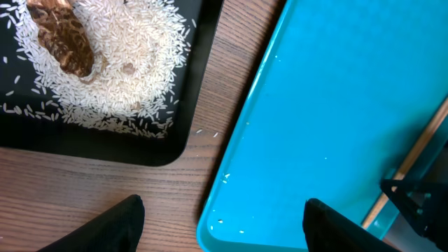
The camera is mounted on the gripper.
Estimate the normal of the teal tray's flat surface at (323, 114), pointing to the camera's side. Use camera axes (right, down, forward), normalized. [0.24, 0.33, -0.91]
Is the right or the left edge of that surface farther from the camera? the right edge
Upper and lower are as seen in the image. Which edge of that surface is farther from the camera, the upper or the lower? the lower edge
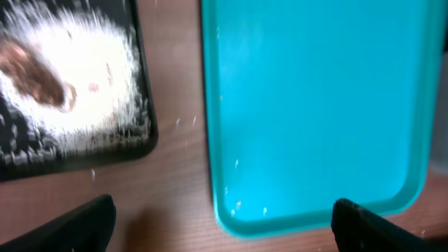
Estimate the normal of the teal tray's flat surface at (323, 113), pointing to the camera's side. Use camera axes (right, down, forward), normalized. [0.20, 0.16, -0.97]
